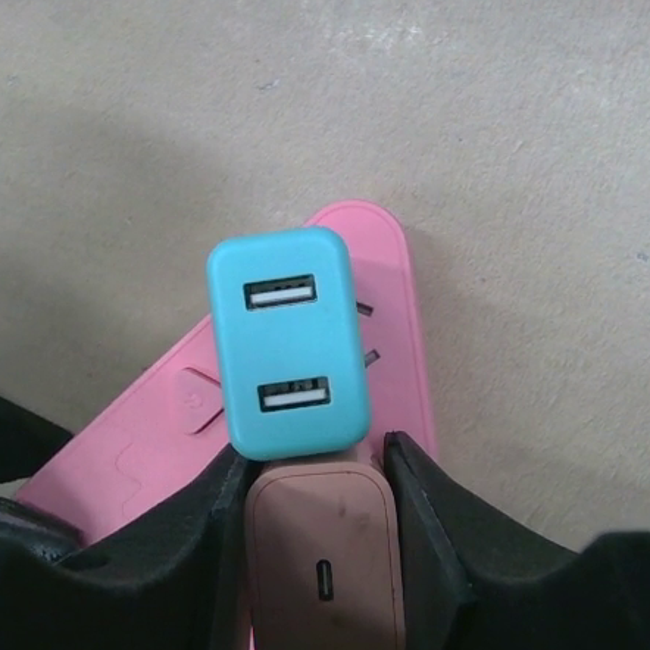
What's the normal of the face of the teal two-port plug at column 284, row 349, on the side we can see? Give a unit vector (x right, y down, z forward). [-0.09, 0.01, -1.00]
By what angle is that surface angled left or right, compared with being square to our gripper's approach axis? Left by 6 deg
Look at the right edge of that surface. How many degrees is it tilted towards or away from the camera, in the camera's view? Towards by 9 deg
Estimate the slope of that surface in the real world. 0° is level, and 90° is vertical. 9 deg
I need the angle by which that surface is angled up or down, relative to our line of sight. Down by 3 deg
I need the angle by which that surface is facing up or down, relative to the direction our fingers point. Up by 45 deg
